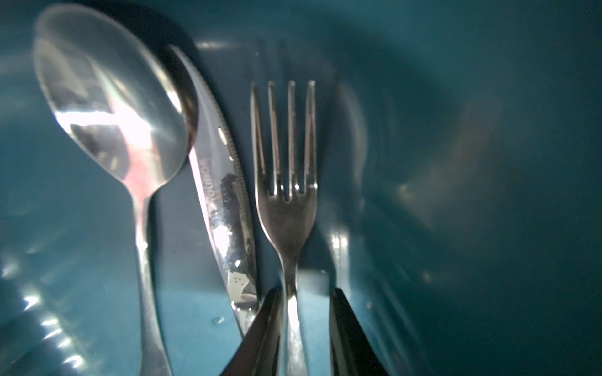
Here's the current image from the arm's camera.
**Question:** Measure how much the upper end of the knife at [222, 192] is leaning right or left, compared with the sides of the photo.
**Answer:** 11 degrees left

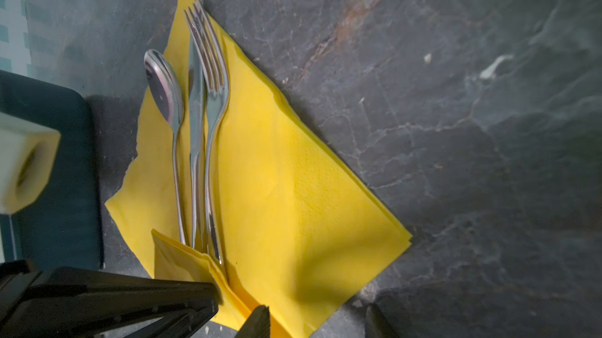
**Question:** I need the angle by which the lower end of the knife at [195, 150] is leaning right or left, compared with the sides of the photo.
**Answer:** 1 degree left

